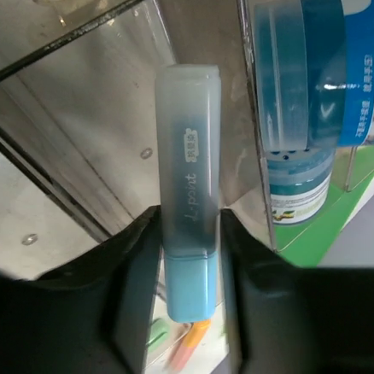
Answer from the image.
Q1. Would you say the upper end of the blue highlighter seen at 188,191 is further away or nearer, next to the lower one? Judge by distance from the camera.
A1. nearer

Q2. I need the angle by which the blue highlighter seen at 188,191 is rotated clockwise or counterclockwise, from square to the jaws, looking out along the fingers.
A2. CW by 1°

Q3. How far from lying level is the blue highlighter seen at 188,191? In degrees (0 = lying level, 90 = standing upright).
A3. 14°

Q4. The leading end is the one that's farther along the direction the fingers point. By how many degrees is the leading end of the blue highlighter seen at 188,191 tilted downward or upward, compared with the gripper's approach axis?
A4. up by 65°

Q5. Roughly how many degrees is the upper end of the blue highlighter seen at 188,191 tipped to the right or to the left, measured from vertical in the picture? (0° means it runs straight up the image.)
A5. 0°

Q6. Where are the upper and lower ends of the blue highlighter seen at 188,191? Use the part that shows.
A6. 188,65 and 188,323

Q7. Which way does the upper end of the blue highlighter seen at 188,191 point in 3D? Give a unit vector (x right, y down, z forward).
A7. x=0.00, y=-0.88, z=-0.48

